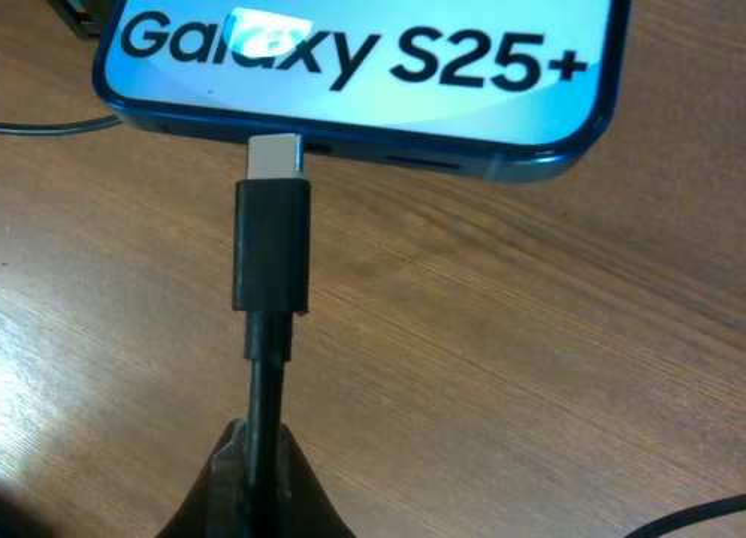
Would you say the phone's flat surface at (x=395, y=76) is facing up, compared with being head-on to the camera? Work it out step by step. Normal (right, down, forward): x=0.01, y=-0.19, z=-0.98
Result: Yes
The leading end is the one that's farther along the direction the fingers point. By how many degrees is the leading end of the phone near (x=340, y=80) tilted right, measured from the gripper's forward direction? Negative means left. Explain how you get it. Ends: left (x=93, y=65); right (x=617, y=99)
Axis, right to left (right, down, forward): x=-0.99, y=-0.15, z=0.02
Fingers: x=-0.19, y=-0.42, z=0.89
Result: -74
